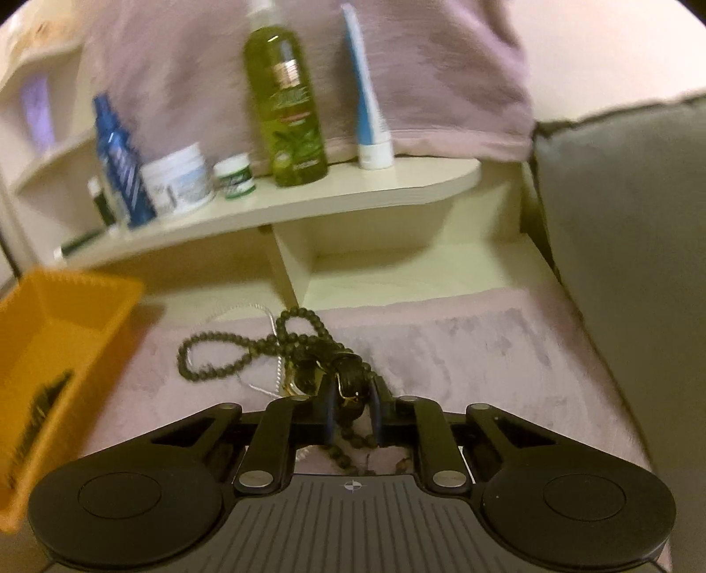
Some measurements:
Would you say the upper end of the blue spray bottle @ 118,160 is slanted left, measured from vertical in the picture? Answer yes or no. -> yes
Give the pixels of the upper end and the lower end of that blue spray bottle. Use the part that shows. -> 97,95 and 145,223
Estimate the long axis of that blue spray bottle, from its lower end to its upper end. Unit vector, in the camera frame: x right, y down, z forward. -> x=-0.26, y=-0.84, z=-0.48
